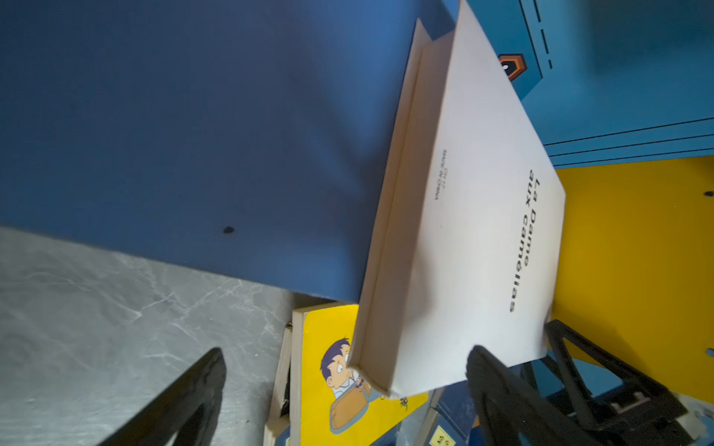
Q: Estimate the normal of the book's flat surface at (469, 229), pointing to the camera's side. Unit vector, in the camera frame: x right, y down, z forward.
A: x=0.67, y=0.05, z=-0.74
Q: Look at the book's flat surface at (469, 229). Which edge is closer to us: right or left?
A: Left
